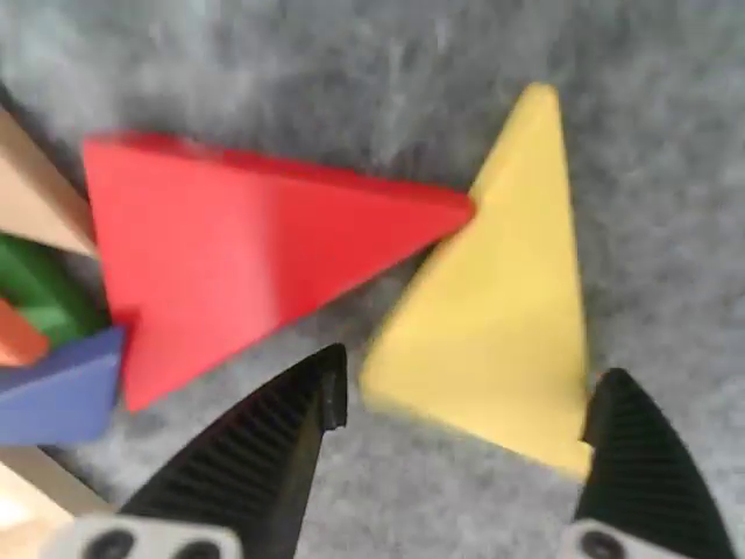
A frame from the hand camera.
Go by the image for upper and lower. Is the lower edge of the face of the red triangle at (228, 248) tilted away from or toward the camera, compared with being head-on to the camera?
away
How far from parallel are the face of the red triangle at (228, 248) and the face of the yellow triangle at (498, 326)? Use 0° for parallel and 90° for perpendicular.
2°
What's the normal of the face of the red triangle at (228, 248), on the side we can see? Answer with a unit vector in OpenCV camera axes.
[-0.04, 0.52, -0.85]
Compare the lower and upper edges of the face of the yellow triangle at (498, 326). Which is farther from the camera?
lower
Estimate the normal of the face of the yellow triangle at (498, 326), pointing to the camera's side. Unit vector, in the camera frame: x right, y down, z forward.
[-0.03, 0.49, -0.87]
